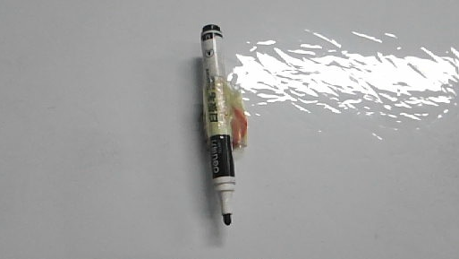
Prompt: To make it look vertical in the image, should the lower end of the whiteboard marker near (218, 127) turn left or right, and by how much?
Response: turn it 6° left

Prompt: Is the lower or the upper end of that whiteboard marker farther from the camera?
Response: the upper end

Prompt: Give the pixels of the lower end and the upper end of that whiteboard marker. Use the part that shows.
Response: (228, 224) and (208, 24)

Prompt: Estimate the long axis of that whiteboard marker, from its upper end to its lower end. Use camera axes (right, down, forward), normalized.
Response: x=0.10, y=0.94, z=-0.33

